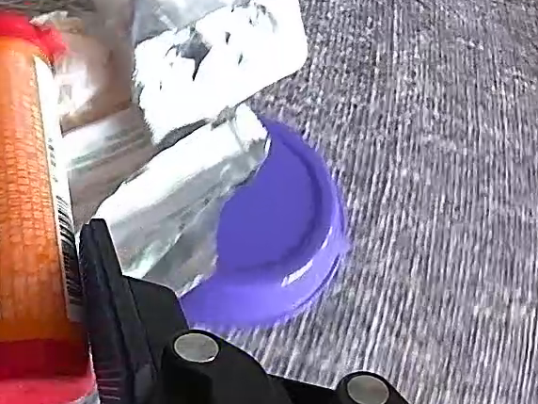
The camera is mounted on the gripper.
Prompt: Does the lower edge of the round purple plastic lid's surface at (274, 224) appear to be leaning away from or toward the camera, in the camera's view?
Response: Toward the camera

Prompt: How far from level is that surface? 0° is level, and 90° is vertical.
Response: 2°

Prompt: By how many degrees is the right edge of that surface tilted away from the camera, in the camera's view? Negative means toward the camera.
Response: 16

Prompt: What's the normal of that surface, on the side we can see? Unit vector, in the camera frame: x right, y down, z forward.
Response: [0.24, -0.46, -0.86]

